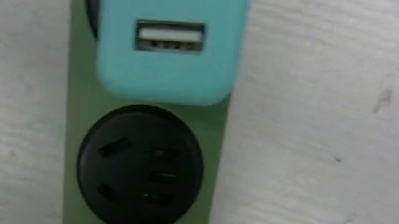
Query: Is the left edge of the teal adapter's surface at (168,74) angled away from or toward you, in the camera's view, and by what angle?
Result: toward by 2°
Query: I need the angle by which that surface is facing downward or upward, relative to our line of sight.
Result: down by 6°
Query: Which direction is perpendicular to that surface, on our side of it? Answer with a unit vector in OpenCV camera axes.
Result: [0.09, 0.16, -0.98]
